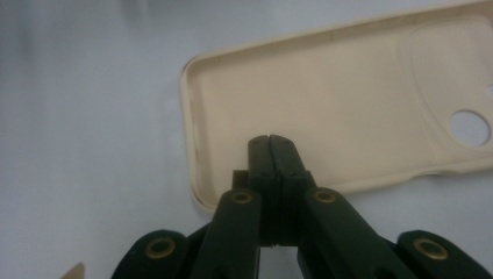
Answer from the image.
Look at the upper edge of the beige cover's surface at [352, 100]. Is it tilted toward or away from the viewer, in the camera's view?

Away from the viewer.

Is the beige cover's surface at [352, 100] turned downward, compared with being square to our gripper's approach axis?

No.

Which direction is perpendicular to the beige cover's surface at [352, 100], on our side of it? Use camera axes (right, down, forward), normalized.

x=-0.10, y=-0.29, z=-0.95

